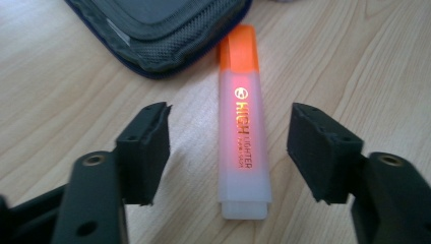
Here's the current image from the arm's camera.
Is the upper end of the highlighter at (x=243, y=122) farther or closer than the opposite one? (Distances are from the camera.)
Farther.
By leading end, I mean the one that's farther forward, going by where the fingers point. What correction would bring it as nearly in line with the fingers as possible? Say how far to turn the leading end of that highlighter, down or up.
Turn it 47° down.
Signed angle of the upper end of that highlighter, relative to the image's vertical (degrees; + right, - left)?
-3
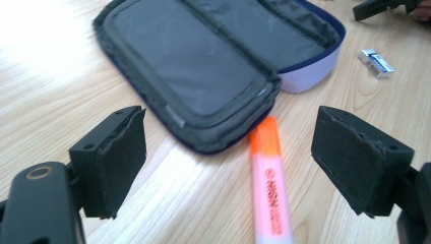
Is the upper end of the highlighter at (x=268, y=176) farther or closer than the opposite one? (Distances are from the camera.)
Farther.
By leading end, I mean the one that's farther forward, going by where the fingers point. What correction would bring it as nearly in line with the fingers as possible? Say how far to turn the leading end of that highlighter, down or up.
Turn it 38° down.
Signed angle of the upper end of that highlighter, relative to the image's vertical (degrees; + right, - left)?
-5
